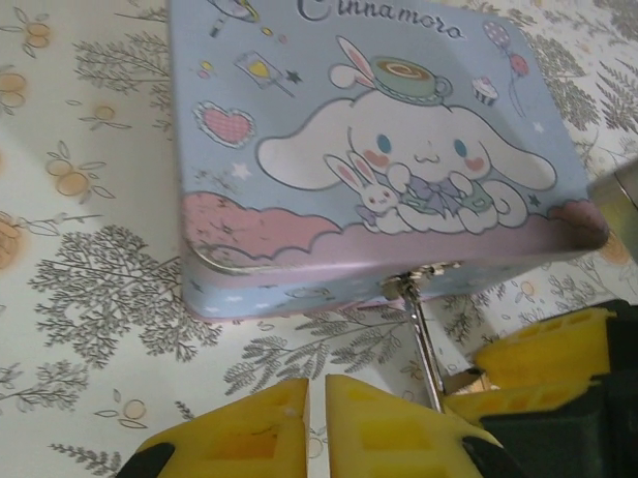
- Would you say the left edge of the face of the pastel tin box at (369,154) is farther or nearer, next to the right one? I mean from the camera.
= nearer
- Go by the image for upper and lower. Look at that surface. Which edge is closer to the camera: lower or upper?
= the lower edge
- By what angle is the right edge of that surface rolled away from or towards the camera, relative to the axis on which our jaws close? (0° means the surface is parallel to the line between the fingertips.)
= away from the camera by 18°
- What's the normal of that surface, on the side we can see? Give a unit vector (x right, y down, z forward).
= [0.31, -0.38, -0.87]
